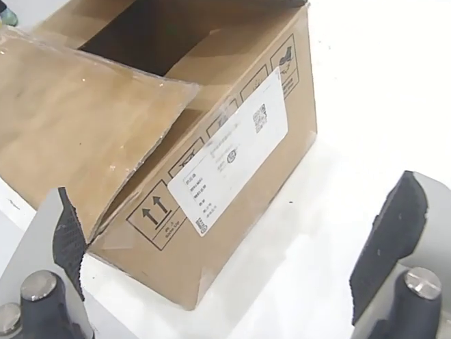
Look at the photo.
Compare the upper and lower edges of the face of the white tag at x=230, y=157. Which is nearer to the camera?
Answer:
Upper.
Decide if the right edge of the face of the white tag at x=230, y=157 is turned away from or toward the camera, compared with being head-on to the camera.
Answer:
Away.
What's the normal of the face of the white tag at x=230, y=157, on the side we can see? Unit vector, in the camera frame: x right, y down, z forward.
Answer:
(0.72, 0.41, -0.55)
